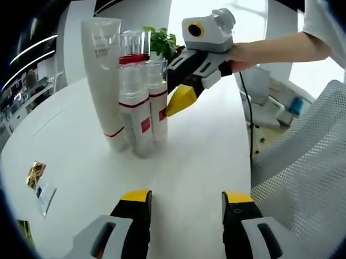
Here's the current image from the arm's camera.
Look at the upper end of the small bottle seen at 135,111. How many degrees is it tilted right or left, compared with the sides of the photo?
9 deg left
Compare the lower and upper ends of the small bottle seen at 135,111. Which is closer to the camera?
the upper end
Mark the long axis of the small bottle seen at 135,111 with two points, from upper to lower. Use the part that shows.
130,64 and 144,157
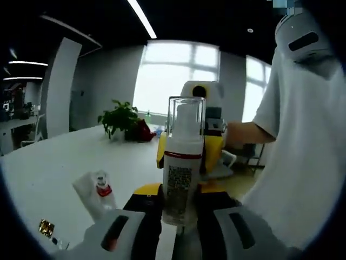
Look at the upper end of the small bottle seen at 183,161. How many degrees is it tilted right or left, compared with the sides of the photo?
5 deg right
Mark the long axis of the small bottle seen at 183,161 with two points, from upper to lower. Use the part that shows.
187,96 and 176,225
